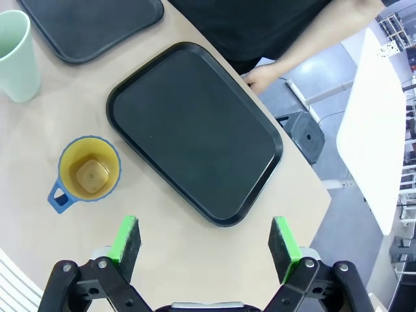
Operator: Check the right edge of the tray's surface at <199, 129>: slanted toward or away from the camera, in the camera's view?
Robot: away
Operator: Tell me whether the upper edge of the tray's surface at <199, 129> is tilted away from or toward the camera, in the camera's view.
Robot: away
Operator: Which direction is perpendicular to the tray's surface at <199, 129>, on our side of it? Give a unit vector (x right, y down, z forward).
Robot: x=0.44, y=-0.16, z=-0.88
